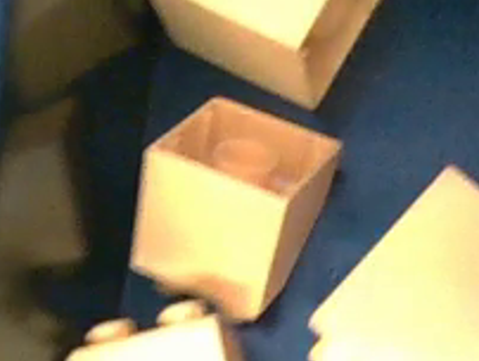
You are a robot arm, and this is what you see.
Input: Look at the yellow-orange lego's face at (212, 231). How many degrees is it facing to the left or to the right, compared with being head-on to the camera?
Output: 27° to the left
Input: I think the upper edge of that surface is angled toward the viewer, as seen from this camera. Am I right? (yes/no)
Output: yes
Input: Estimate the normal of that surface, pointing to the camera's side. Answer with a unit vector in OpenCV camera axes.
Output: x=-0.40, y=0.32, z=-0.86
